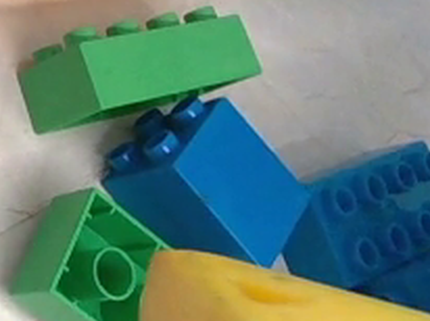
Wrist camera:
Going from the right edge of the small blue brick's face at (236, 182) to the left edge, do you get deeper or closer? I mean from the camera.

Closer

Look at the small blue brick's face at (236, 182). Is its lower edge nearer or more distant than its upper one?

Nearer

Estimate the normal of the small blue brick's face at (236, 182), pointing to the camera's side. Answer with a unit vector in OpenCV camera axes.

[0.69, -0.21, -0.70]

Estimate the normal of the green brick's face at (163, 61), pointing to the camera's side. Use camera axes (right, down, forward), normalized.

[0.69, -0.21, -0.69]

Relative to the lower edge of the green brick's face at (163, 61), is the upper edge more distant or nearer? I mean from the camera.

More distant

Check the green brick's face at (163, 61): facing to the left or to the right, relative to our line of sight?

To the right

